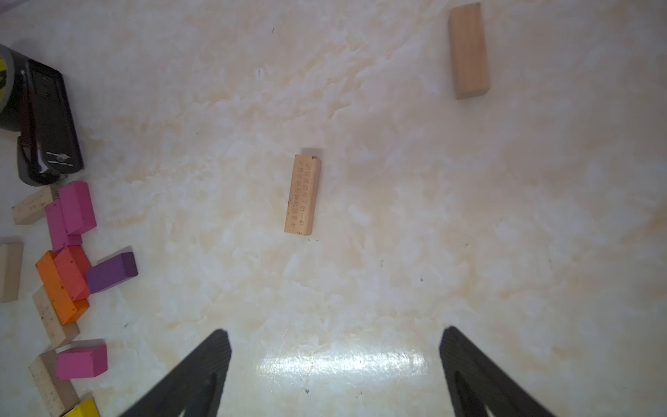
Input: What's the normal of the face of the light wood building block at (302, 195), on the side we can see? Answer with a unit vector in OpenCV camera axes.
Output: [-0.22, -0.06, -0.97]
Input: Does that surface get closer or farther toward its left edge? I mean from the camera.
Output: farther
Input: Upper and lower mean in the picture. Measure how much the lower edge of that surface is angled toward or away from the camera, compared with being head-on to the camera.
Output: 7 deg toward
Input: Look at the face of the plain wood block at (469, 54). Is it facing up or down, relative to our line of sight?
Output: up
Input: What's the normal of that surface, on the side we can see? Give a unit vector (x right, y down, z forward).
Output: [-0.25, -0.08, -0.96]
